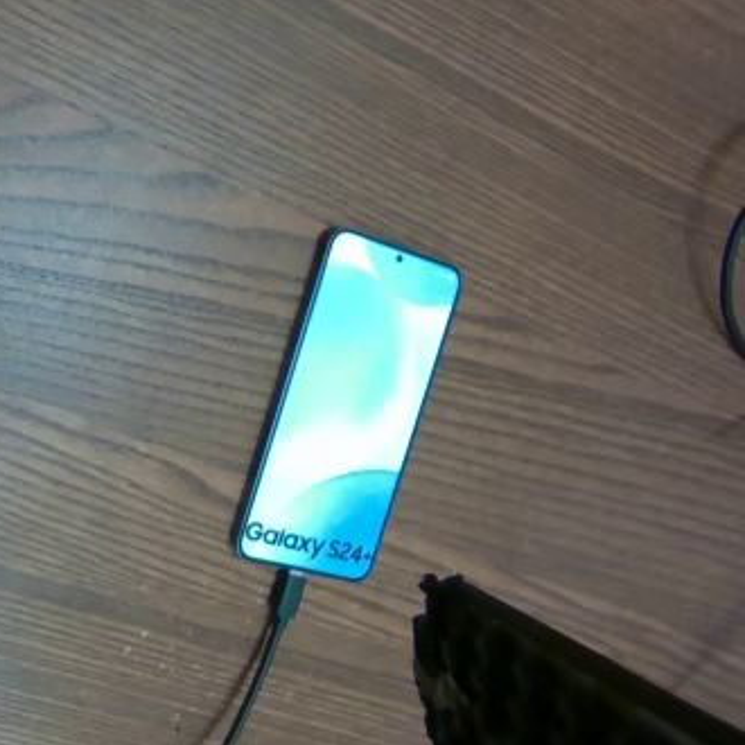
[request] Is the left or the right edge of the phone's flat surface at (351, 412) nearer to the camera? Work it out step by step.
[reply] Normal (right, down, forward): x=0.60, y=0.14, z=-0.79
Result: left
